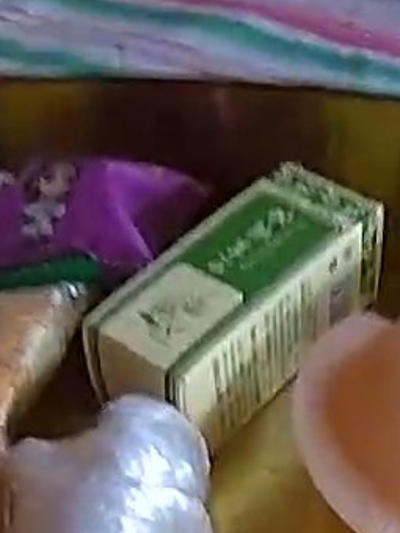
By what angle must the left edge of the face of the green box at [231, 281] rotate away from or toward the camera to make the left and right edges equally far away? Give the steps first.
Normal (right, down, forward): x=-0.10, y=-0.74, z=-0.66
Result: turn it 6° toward the camera
